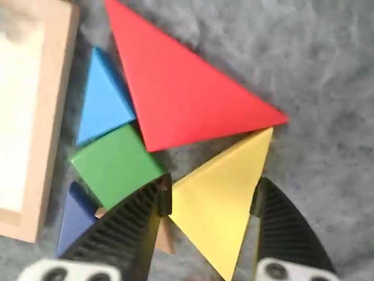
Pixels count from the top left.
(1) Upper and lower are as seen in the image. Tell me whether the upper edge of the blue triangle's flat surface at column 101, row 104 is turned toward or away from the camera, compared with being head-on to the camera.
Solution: toward
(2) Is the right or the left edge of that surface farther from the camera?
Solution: left
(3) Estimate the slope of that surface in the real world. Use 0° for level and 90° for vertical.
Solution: 5°
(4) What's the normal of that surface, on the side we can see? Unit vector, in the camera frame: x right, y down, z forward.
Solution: (-0.10, 0.33, -0.94)
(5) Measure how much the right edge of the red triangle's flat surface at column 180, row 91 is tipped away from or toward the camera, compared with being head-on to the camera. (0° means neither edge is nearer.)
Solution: toward by 1°
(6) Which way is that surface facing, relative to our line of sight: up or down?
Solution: down
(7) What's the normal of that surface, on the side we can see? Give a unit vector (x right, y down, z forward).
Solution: (0.00, 0.33, -0.94)
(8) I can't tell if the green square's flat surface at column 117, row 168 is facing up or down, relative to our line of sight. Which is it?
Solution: down
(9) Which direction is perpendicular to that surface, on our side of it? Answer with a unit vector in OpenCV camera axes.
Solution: (-0.03, 0.30, -0.95)
